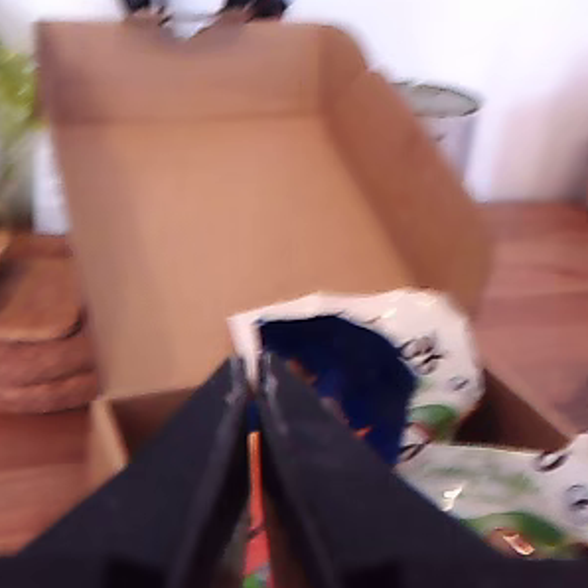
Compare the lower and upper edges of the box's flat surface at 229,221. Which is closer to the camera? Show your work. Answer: Normal (right, down, forward): x=0.24, y=-0.69, z=-0.68
Result: The lower edge
